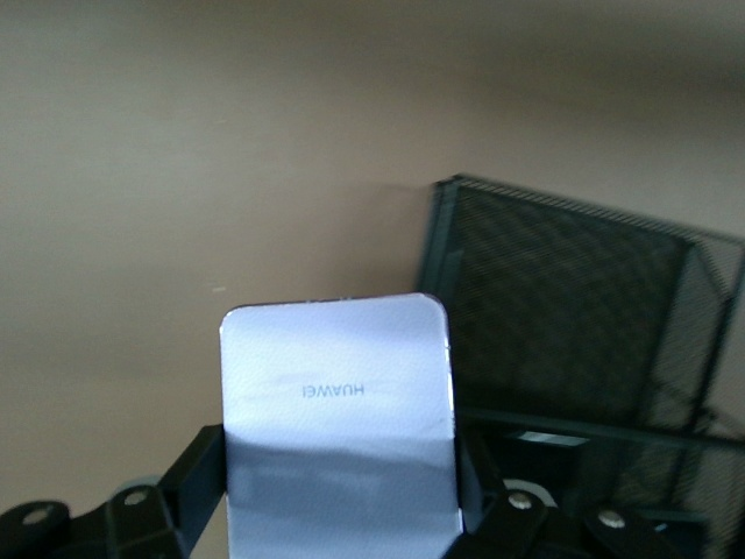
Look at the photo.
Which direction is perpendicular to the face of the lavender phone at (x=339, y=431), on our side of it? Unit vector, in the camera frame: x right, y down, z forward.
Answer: (-0.04, -0.13, -0.99)
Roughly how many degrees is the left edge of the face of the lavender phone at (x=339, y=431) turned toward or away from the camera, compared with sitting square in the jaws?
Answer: 2° away
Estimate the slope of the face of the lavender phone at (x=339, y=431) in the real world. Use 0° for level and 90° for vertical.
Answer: 16°
